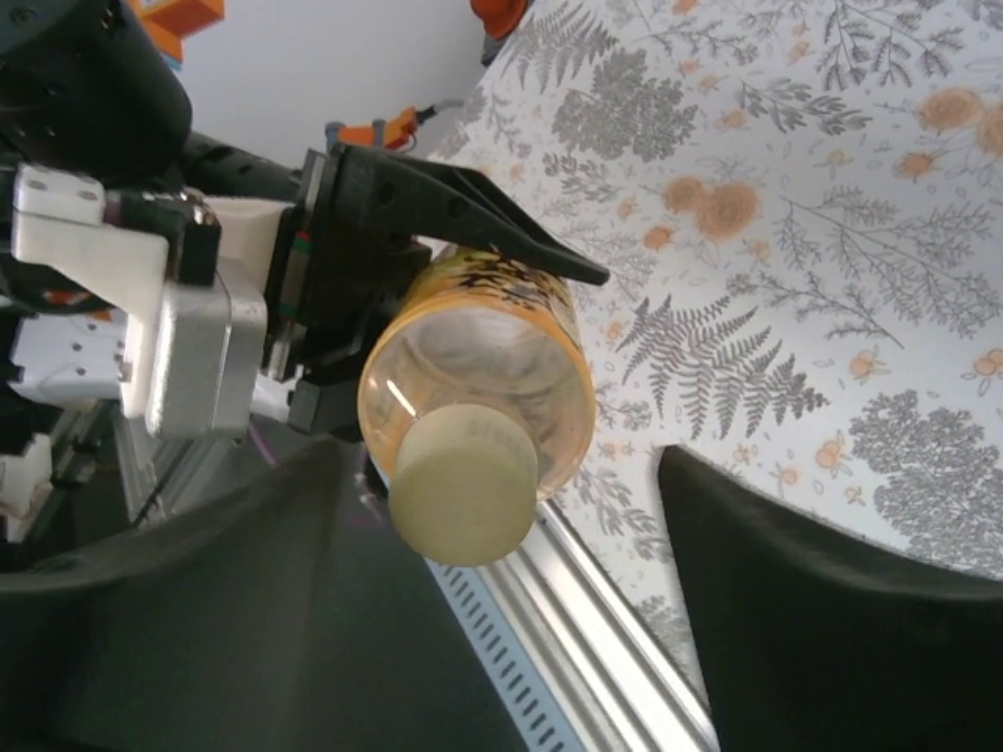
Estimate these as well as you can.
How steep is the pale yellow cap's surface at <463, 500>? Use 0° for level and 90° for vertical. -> 45°.
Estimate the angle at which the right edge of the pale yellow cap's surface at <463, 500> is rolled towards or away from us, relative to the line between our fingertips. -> 5° towards.
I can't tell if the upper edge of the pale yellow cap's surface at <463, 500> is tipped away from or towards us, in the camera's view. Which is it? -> Towards.
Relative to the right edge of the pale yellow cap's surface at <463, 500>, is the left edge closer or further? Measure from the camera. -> Further.
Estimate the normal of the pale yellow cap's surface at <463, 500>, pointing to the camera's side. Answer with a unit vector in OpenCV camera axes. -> [-0.10, 0.27, -0.96]
